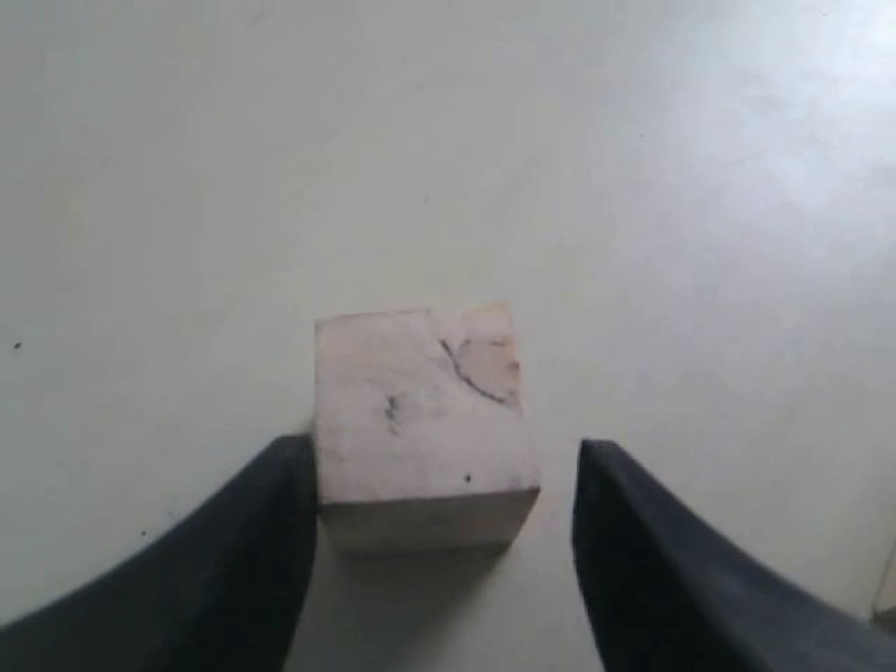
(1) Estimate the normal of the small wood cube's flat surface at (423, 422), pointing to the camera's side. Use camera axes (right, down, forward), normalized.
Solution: [0.06, -0.48, -0.88]
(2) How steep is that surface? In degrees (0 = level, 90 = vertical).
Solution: 2°
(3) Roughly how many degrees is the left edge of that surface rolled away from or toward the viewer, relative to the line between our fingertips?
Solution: Toward by 3°
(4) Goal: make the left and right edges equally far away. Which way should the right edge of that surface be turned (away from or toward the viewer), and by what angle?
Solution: Turn it toward the viewer by 2°
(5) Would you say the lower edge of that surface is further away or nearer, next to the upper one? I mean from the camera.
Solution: Nearer
